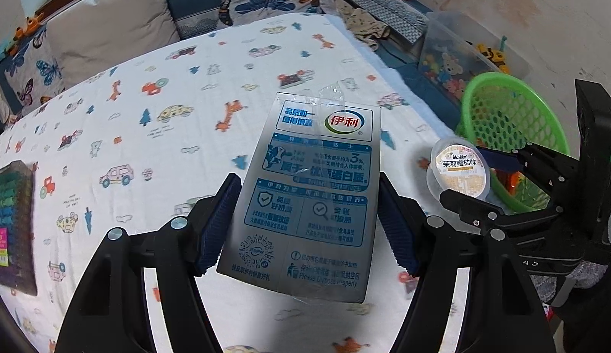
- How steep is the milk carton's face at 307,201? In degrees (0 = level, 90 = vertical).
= 5 degrees
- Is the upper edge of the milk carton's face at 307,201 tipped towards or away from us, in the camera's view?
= away
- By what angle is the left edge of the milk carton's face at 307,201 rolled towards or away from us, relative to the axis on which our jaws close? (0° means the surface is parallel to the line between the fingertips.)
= 1 degree away
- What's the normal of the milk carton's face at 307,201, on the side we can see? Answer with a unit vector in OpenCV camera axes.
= x=0.01, y=-0.41, z=-0.91
